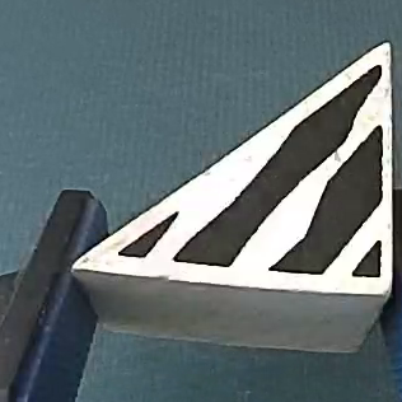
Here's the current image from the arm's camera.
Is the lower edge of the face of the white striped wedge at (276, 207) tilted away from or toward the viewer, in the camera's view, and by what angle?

Toward by 28°.

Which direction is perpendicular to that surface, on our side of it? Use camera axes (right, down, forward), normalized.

[-0.04, -0.47, -0.88]

